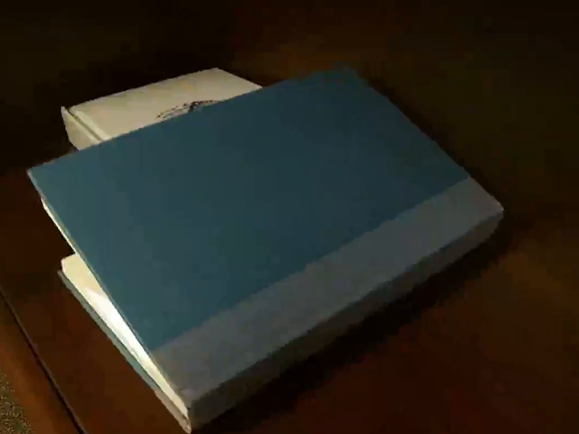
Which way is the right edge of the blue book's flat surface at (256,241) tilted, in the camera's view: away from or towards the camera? away from the camera
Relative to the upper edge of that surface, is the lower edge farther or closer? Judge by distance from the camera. closer
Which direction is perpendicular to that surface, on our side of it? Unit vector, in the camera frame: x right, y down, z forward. [0.20, -0.66, -0.73]
